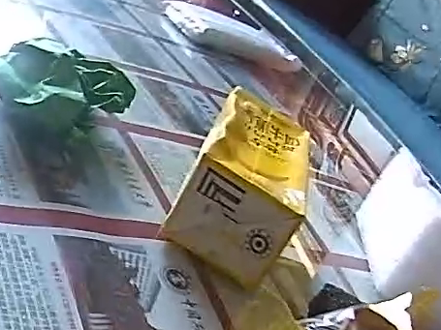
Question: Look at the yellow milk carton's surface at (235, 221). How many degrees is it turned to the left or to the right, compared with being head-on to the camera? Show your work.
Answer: Normal (right, down, forward): x=-0.16, y=0.32, z=-0.94
Result: left by 9°

